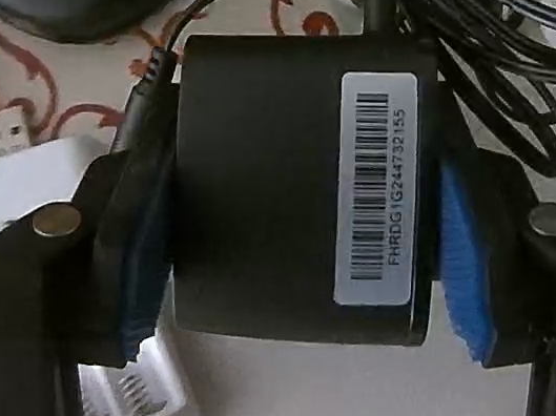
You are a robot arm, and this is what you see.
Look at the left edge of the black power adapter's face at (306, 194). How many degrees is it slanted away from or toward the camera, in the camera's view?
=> 5° away from the camera
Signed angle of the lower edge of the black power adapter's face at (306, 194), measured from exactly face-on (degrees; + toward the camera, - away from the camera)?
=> -5
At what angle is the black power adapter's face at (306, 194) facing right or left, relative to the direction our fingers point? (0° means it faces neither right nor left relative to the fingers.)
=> 8° left
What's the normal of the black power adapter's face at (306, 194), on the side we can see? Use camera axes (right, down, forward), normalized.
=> x=-0.14, y=0.11, z=-0.98
